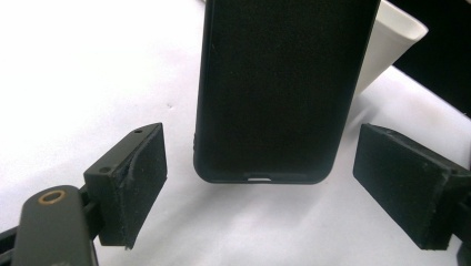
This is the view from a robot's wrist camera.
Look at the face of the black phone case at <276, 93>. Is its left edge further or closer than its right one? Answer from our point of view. closer
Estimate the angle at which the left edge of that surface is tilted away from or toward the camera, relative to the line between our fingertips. toward the camera by 8°
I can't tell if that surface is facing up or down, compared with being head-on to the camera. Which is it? down
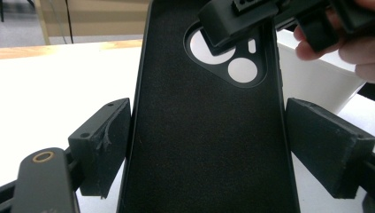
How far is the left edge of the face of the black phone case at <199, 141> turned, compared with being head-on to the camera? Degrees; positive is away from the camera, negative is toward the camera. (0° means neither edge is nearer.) -3
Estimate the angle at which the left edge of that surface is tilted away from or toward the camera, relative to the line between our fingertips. 0°
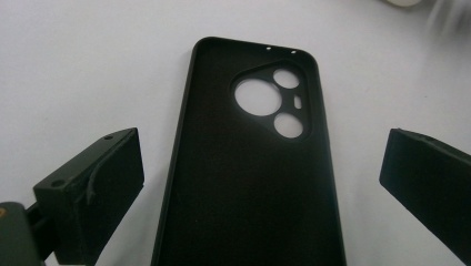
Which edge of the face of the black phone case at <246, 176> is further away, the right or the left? the right edge
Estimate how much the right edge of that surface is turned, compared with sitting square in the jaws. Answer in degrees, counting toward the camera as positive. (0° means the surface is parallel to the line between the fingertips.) -9
